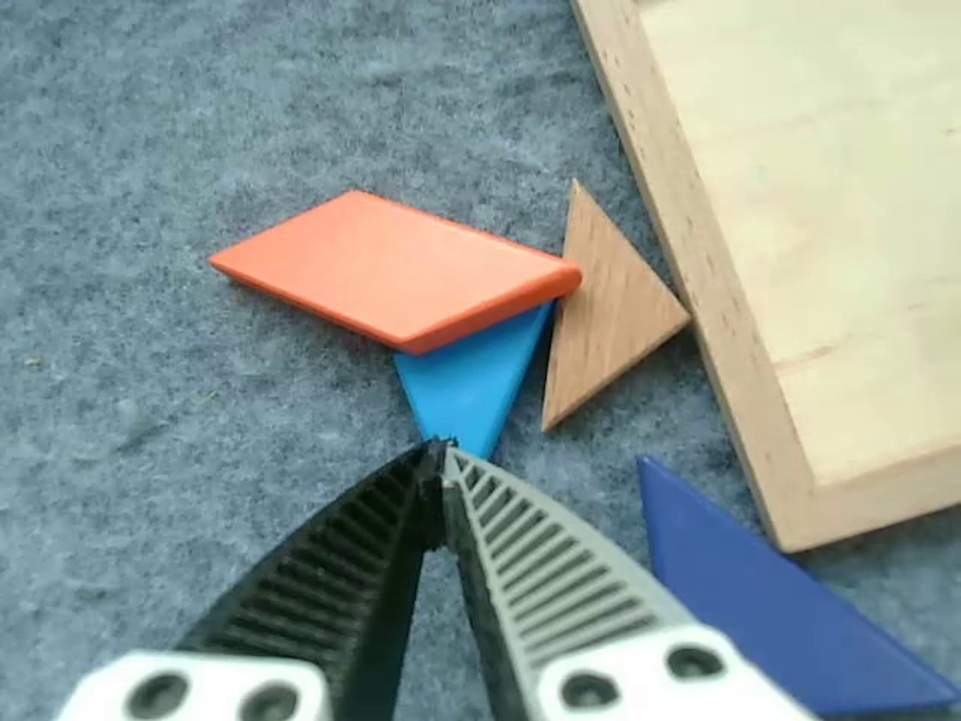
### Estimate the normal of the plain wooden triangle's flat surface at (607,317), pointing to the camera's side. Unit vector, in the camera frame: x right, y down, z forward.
x=-0.18, y=-0.07, z=-0.98

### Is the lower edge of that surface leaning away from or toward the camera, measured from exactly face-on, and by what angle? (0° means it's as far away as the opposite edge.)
toward by 8°

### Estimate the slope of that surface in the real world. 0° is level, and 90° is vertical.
1°

